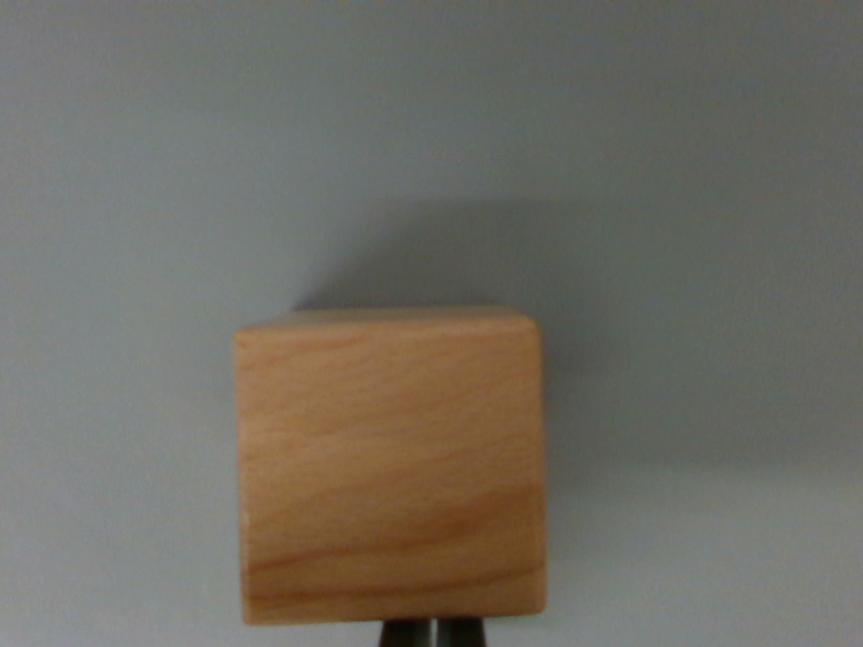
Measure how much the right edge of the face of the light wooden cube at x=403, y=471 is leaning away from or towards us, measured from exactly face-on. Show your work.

Normal (right, down, forward): x=0.00, y=0.04, z=-1.00
Result: 2° towards us

